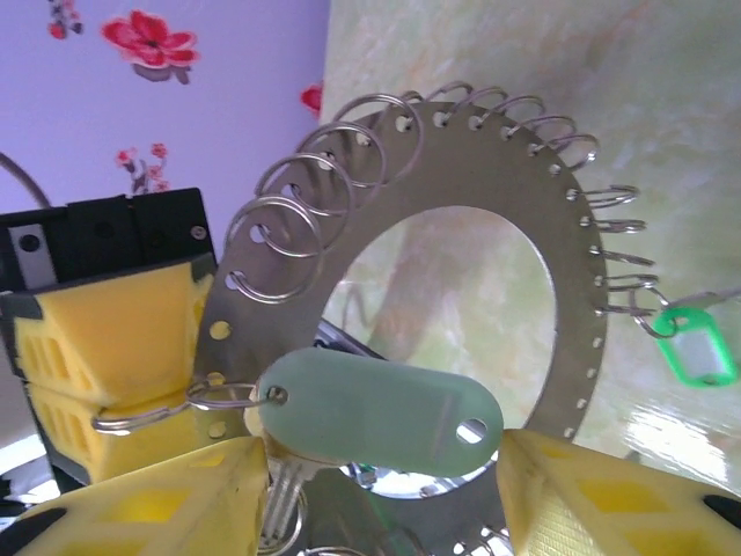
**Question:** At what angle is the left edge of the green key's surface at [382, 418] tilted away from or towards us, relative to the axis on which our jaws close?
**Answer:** Towards us by 4°

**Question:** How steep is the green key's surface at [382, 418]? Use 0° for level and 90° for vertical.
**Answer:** 65°

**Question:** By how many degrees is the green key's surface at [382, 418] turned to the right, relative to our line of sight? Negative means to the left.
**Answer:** 4

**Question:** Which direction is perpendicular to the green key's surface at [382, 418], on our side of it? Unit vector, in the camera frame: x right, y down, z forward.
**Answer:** (0.04, -0.07, -1.00)

